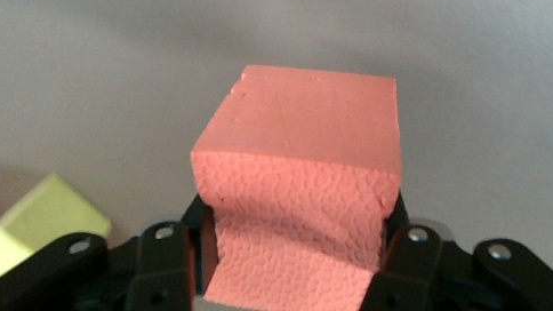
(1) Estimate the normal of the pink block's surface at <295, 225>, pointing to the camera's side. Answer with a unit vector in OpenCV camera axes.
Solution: x=-0.18, y=0.54, z=-0.82
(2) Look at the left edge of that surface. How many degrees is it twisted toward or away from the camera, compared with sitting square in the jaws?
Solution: 5 degrees away
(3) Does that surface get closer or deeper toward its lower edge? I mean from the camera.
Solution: deeper
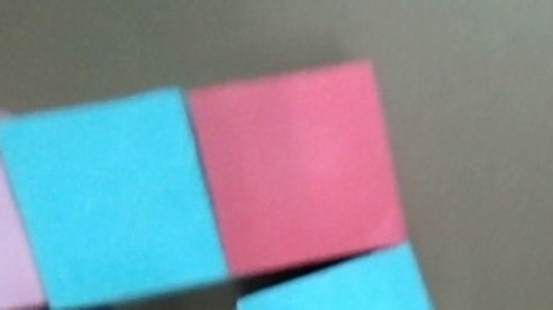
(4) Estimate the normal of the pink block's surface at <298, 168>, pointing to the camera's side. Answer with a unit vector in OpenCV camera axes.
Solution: x=-0.17, y=-0.10, z=-0.98
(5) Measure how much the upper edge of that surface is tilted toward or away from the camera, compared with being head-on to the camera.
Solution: 5 degrees away
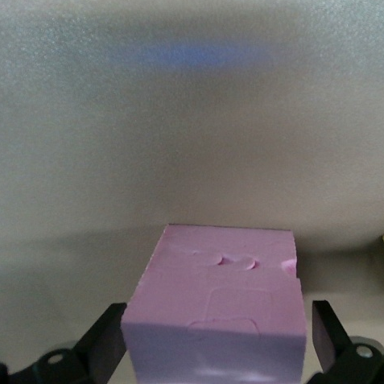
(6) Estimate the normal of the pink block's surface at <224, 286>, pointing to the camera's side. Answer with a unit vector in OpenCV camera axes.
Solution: x=-0.06, y=-0.88, z=-0.47
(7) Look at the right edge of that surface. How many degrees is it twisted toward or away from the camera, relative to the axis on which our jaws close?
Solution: 1 degree away
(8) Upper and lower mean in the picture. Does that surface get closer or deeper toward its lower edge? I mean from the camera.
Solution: closer
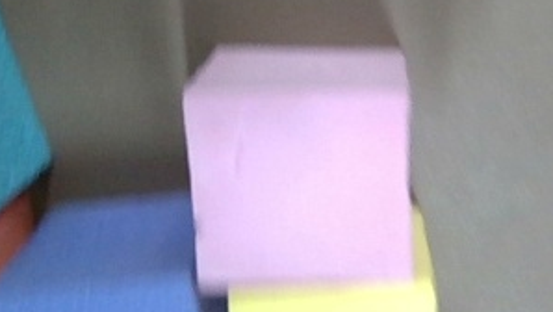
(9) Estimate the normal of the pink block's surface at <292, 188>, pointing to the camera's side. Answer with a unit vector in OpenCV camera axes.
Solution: x=-0.11, y=0.34, z=-0.94
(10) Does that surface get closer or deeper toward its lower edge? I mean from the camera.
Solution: deeper
